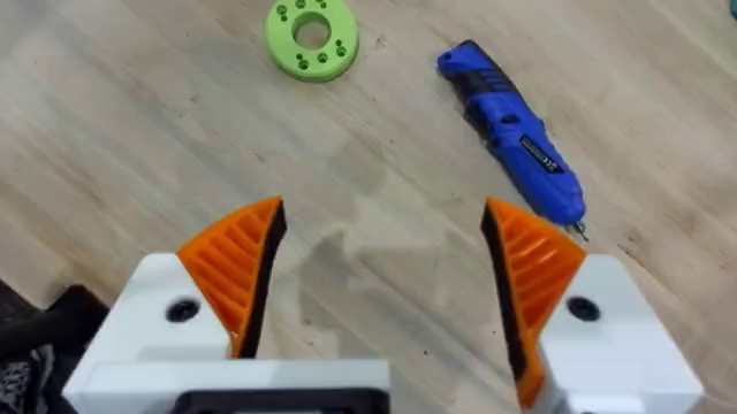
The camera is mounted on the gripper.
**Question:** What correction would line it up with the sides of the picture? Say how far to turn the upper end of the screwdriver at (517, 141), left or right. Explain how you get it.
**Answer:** Ends: upper (453, 44); lower (583, 241)
Result: Turn it 34 degrees right.

